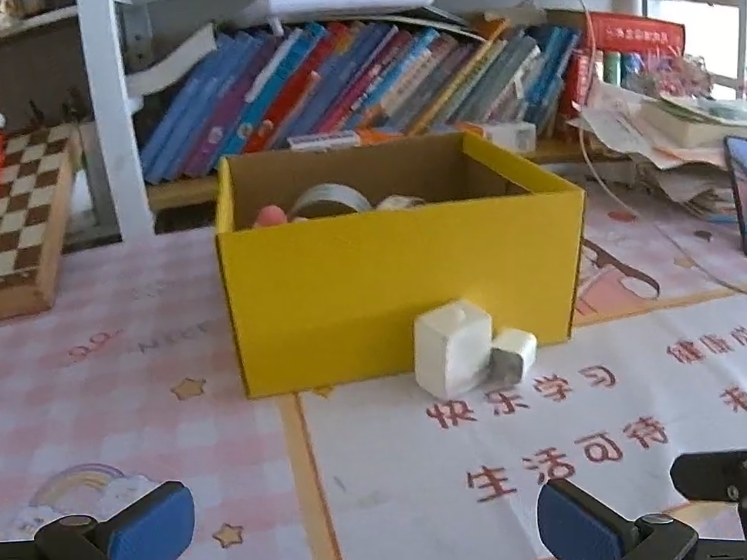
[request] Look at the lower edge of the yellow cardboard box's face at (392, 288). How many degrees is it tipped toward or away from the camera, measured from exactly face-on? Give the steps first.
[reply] Normal (right, down, forward): x=0.23, y=0.42, z=-0.88
Result: Away by 27 degrees
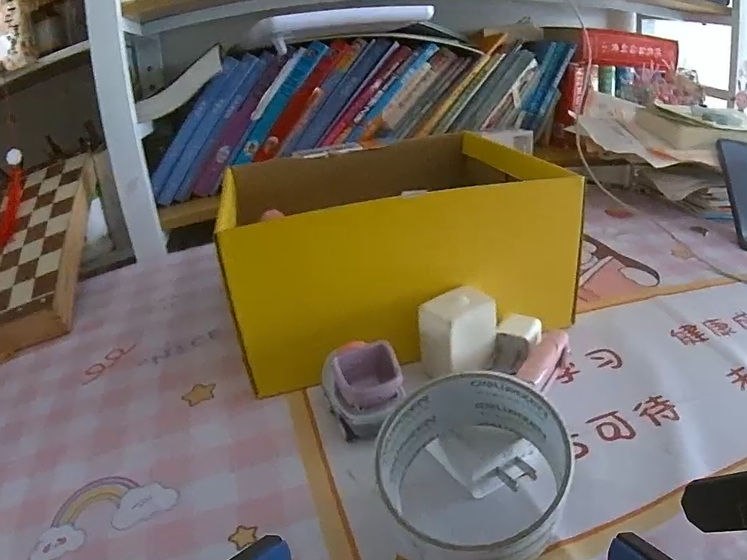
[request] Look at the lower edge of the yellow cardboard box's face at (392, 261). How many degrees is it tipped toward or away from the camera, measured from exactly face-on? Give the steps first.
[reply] Normal (right, down, forward): x=0.23, y=0.39, z=-0.89
Result: Away by 22 degrees
